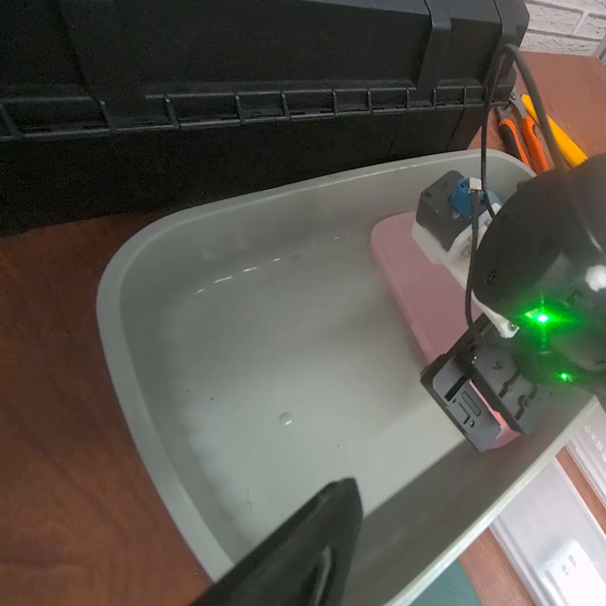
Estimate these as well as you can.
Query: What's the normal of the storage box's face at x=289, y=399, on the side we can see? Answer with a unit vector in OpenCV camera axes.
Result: [0.06, -0.42, -0.91]
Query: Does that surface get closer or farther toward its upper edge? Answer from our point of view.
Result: Farther
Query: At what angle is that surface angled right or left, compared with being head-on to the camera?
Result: Right by 1°
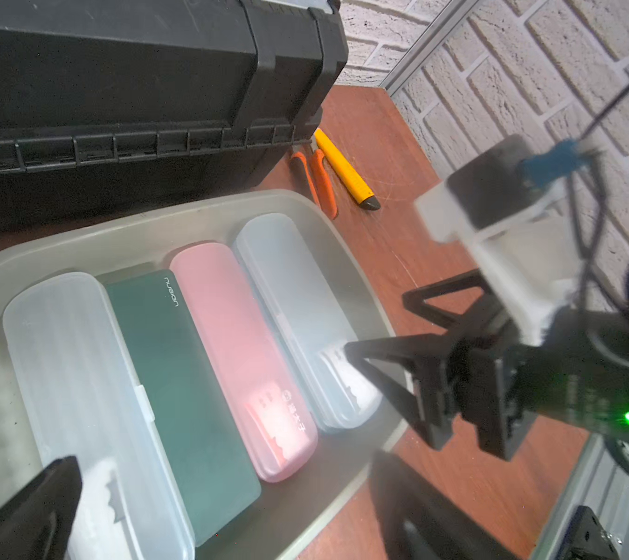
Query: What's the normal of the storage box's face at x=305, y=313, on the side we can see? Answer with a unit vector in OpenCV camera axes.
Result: [0.57, -0.39, -0.72]
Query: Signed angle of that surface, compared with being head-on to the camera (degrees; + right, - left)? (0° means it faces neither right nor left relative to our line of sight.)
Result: 36
